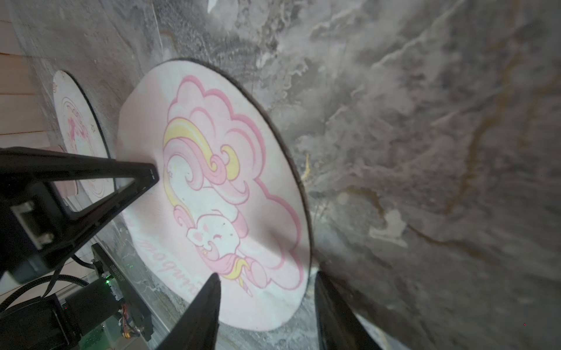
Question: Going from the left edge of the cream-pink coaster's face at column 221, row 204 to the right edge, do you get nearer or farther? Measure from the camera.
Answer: Nearer

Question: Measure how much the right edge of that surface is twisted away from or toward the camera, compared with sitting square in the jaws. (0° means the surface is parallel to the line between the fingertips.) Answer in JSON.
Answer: {"direction": "toward", "degrees": 33}

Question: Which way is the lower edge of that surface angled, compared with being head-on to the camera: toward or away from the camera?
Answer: Away

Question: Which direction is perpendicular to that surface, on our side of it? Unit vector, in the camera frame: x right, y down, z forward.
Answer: (-0.51, 0.29, -0.81)

